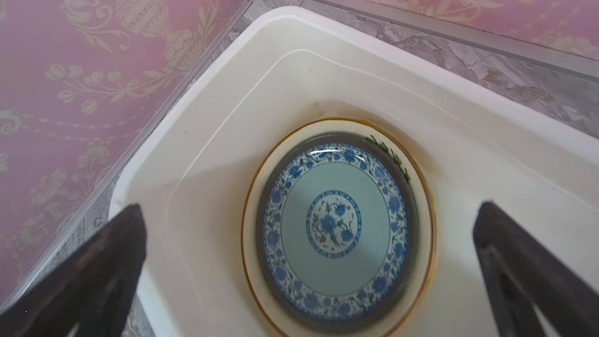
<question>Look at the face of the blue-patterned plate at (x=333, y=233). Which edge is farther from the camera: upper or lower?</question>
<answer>upper</answer>
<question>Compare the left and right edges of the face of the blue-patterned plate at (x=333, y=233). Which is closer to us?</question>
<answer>right</answer>
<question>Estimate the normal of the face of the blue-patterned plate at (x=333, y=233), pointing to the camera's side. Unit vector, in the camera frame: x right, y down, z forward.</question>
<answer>[-0.32, -0.31, -0.89]</answer>
